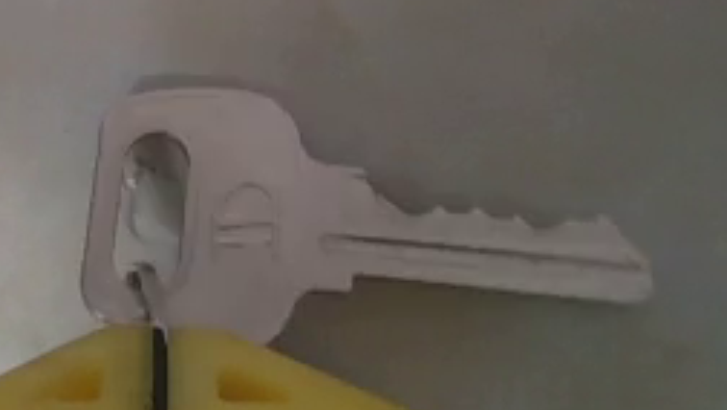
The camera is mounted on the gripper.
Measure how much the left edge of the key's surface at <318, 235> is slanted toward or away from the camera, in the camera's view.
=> toward by 5 deg
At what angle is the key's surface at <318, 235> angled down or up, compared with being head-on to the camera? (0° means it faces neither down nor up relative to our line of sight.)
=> down by 7 deg
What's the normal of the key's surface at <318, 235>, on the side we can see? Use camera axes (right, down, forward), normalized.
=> x=0.12, y=0.10, z=-0.99
